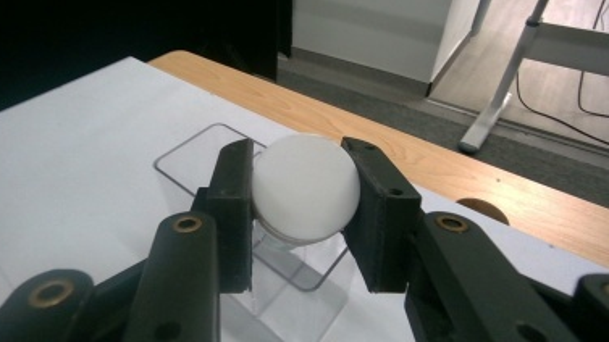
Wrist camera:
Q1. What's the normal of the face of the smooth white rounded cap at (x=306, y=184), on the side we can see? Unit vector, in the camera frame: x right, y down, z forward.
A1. (0.09, -0.37, -0.92)

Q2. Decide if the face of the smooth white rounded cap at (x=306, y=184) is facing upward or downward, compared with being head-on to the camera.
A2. Up

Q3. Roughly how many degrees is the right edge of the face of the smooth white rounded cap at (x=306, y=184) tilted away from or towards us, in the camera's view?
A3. 6° away

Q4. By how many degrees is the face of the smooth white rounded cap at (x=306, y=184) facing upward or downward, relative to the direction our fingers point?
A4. 43° up

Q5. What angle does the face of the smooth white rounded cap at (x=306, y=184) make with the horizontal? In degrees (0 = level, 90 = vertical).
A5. 24°

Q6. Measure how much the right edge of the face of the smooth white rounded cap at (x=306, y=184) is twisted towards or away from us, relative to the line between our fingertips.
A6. 1° towards

